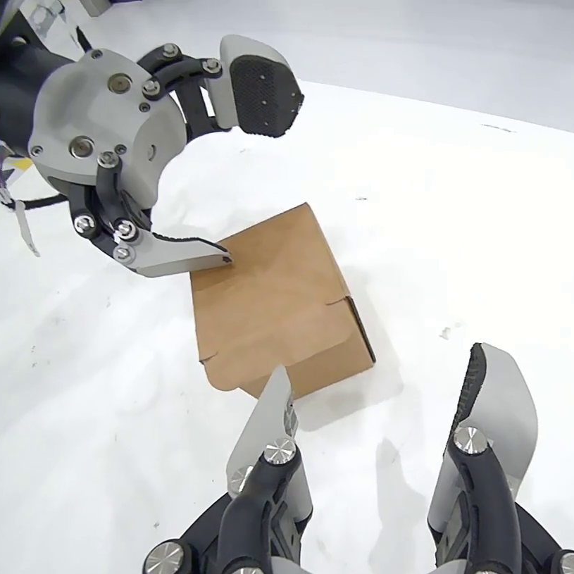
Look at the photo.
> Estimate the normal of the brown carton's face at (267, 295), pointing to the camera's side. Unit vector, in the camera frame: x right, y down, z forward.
[-0.41, -0.54, -0.73]
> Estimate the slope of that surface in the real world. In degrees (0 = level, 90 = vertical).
2 degrees
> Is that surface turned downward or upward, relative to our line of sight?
up
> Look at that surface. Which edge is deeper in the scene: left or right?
left
